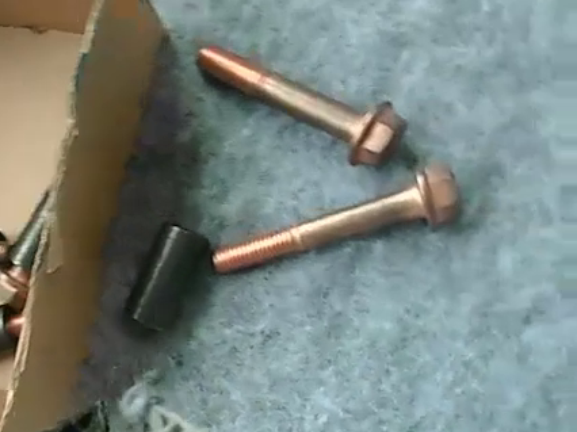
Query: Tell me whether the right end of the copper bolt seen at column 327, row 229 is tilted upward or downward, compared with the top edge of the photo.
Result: up
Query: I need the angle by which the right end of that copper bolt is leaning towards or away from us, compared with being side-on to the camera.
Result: towards by 8 degrees
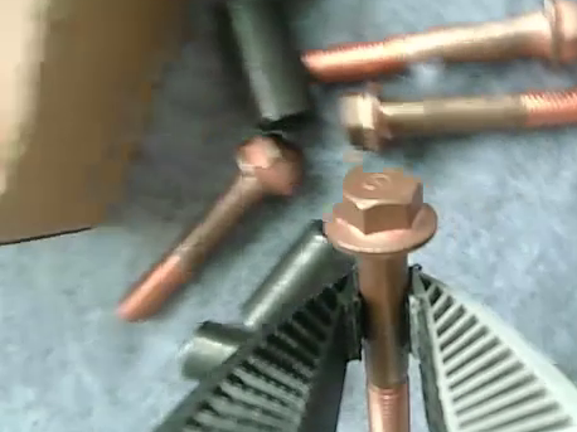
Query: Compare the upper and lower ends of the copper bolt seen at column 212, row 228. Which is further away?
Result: lower
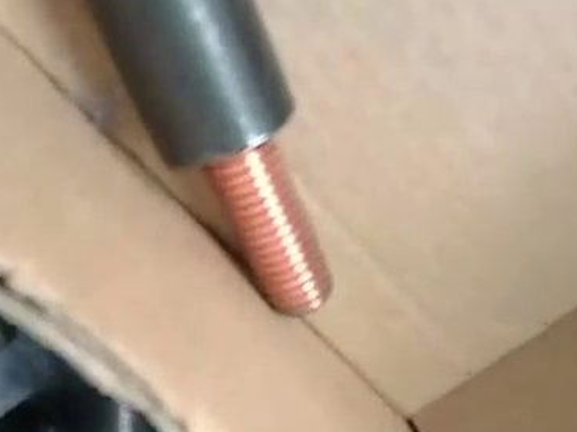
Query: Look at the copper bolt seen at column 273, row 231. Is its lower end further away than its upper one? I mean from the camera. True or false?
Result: true
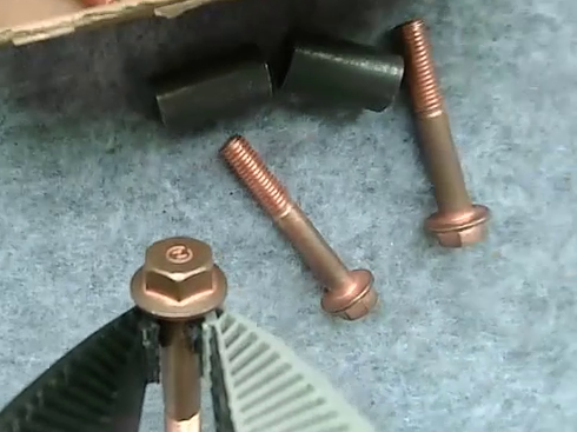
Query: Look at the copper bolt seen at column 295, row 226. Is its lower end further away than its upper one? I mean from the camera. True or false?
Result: true
